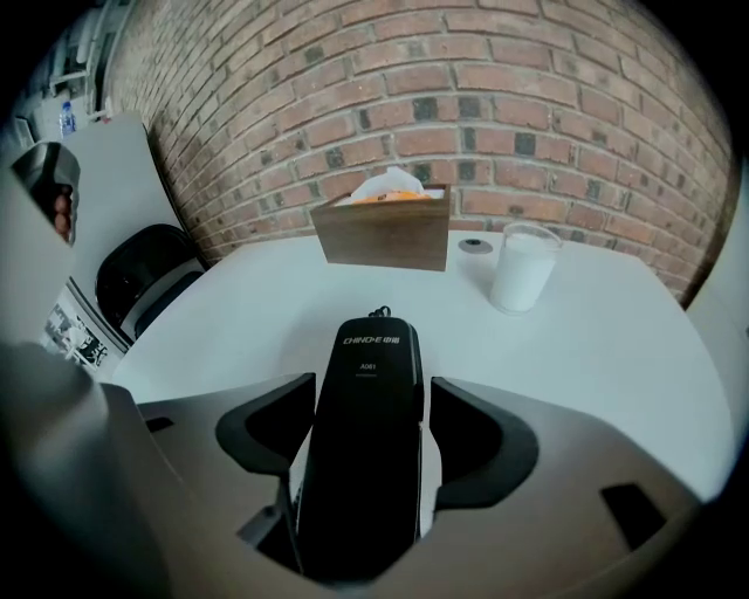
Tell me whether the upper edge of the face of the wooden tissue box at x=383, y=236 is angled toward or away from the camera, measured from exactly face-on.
Toward the camera.
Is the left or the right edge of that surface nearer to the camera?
The right edge.
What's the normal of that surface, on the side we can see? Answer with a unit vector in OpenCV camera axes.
x=-0.35, y=0.67, z=-0.65
